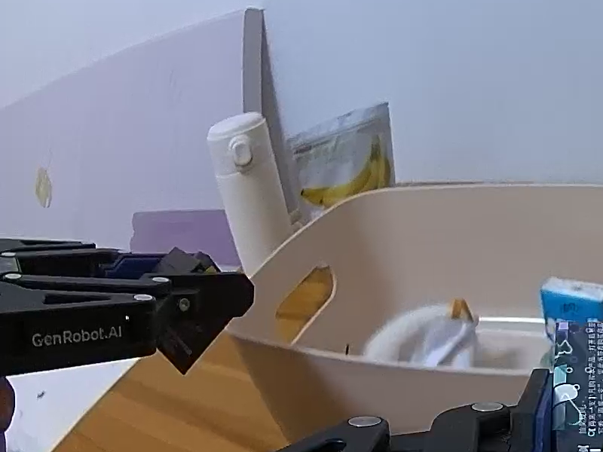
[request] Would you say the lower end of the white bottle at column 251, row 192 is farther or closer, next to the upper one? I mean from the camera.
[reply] Farther.
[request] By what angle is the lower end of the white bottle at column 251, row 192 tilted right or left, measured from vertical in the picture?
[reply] 11 degrees right.
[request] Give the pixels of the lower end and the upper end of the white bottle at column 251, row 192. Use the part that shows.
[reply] column 268, row 268 and column 238, row 114
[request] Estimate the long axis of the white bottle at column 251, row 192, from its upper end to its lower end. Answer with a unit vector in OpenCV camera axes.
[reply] x=0.19, y=0.91, z=0.38
